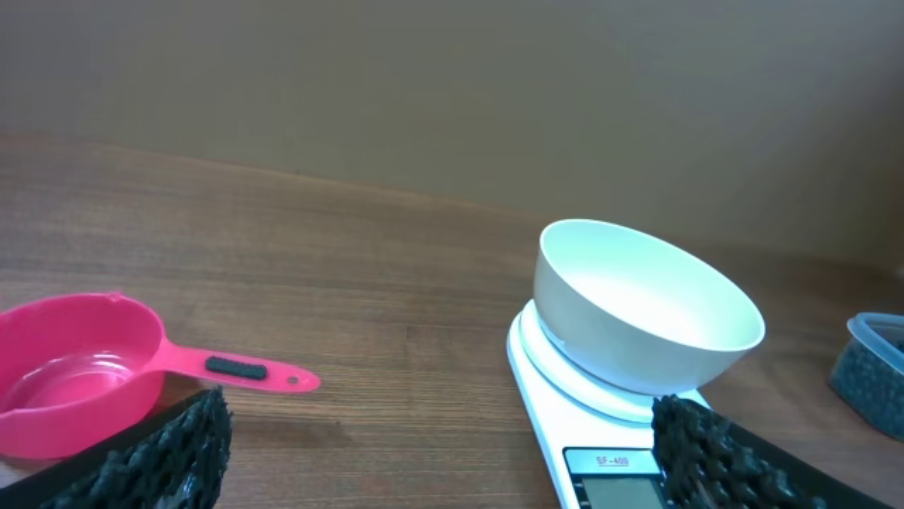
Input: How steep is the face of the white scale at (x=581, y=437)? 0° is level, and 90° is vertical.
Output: 5°
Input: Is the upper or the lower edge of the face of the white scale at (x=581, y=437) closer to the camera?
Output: the lower edge
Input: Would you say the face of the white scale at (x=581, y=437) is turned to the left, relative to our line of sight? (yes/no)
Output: no
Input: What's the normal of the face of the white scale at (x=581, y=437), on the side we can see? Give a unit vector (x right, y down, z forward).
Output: [0.21, -0.80, -0.56]
